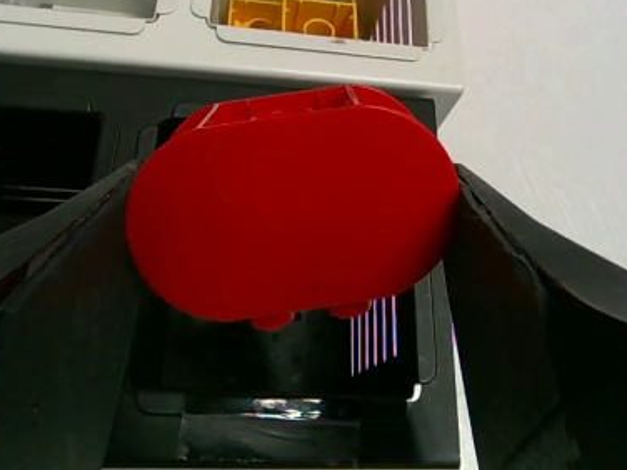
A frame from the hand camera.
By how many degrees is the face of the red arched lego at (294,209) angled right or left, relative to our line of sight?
Right by 2 degrees.
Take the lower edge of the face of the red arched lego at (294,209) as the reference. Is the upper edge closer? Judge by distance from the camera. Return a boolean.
True
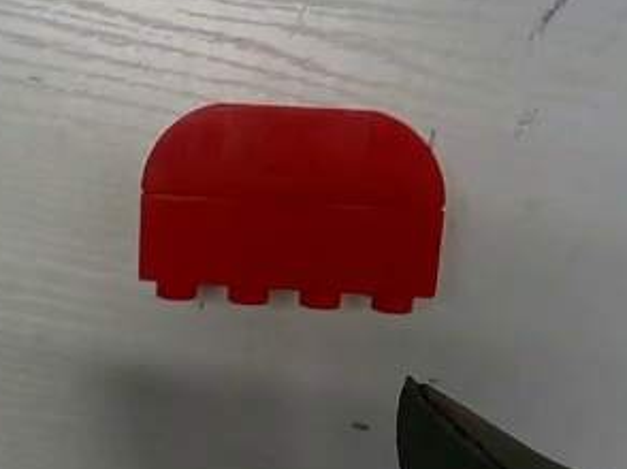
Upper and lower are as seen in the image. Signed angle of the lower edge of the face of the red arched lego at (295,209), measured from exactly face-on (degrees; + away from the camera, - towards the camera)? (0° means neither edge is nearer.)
7
